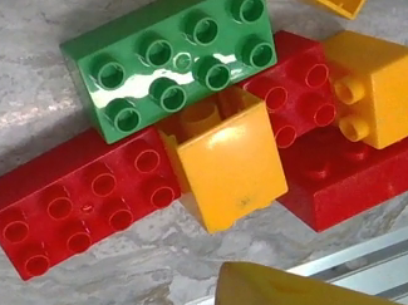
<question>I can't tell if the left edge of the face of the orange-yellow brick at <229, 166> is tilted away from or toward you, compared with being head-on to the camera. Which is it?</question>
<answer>Toward.</answer>
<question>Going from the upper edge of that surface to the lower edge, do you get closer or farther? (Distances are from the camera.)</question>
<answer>Farther.</answer>
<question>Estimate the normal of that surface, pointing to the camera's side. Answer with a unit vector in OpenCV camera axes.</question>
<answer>[0.49, 0.42, -0.77]</answer>
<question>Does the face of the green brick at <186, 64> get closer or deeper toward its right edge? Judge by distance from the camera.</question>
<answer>Deeper.</answer>
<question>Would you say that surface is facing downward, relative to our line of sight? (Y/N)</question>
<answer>Y</answer>
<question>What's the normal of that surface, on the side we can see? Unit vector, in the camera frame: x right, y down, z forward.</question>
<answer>[0.49, 0.41, -0.77]</answer>
